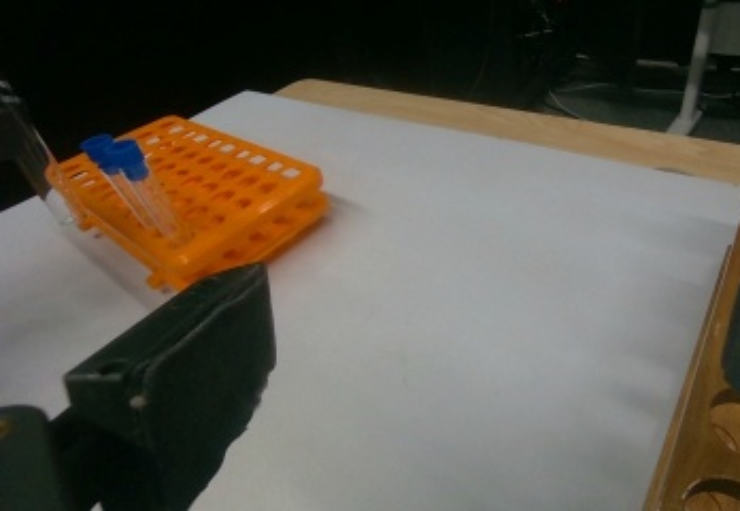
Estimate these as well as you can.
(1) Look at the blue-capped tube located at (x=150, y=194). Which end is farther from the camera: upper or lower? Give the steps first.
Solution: Ends: upper (x=116, y=140); lower (x=181, y=244)
Axis, lower to upper (right, down, forward): x=-0.14, y=-0.68, z=-0.72
Result: lower
